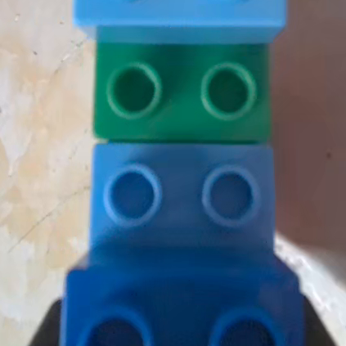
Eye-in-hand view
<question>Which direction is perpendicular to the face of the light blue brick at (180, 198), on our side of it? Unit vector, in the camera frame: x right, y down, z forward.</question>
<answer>x=-0.01, y=-0.02, z=-1.00</answer>
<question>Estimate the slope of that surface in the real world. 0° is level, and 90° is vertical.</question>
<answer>39 degrees</answer>
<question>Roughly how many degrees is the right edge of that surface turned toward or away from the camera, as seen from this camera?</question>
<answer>0 degrees</answer>
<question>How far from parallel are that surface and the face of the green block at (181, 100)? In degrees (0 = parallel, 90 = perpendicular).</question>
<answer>4 degrees</answer>
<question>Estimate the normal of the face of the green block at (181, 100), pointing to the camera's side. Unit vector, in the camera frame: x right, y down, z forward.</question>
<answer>x=-0.05, y=0.03, z=-1.00</answer>
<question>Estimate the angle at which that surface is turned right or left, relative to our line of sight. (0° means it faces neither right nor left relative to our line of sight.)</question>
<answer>Left by 2 degrees</answer>
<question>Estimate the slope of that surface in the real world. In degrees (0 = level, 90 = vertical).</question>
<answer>36 degrees</answer>
